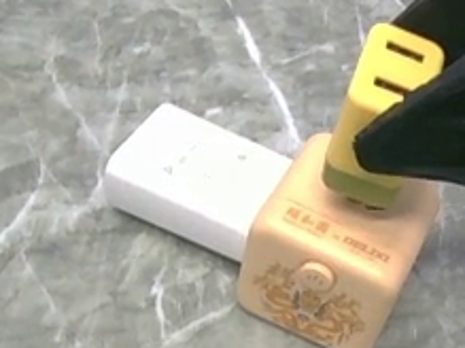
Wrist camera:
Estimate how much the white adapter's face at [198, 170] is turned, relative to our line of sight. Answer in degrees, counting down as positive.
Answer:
-39
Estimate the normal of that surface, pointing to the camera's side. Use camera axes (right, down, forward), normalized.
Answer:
(0.08, -0.63, -0.77)
